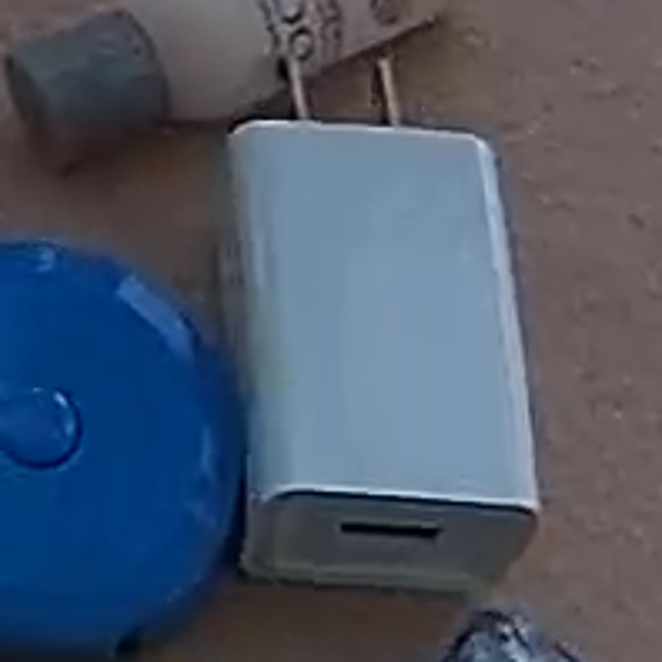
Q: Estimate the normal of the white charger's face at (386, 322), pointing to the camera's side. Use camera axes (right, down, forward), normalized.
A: x=0.23, y=-0.49, z=-0.84
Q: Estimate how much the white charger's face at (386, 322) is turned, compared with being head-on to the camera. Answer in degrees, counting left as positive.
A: -17
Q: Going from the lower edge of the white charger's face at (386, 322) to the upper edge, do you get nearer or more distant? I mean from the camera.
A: more distant
